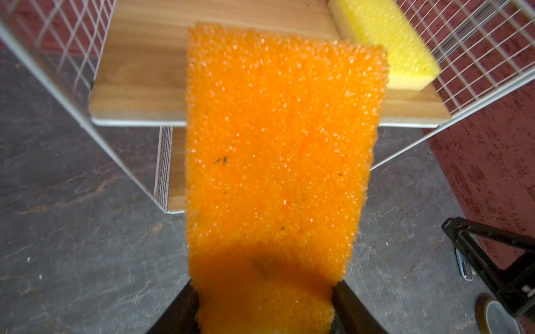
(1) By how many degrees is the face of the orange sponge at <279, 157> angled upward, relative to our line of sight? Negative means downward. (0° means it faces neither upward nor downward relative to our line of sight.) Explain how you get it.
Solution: Normal (right, down, forward): x=0.09, y=0.20, z=-0.98
Result: -9
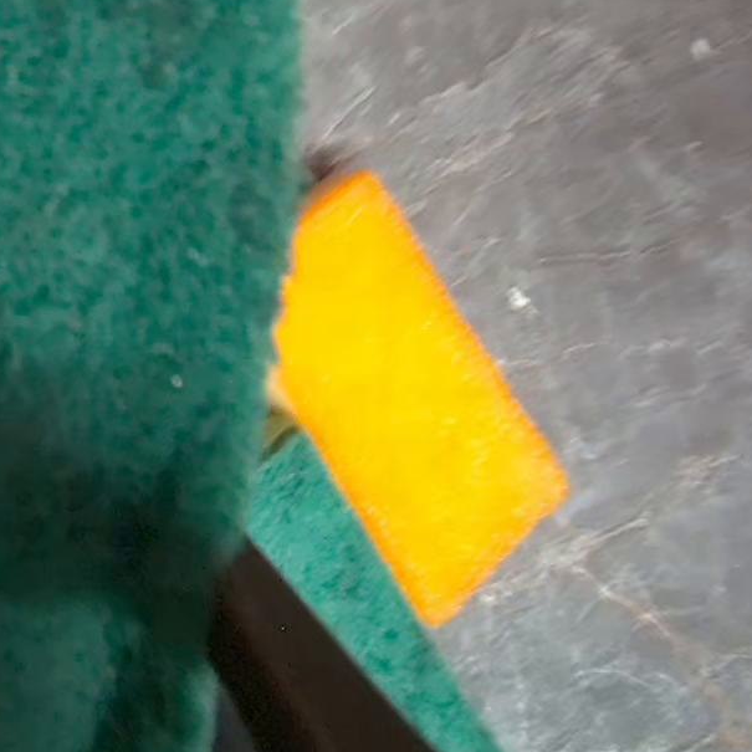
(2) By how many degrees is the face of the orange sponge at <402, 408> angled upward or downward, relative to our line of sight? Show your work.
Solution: Normal (right, down, forward): x=0.63, y=0.08, z=-0.77
Result: Down by 8 deg.
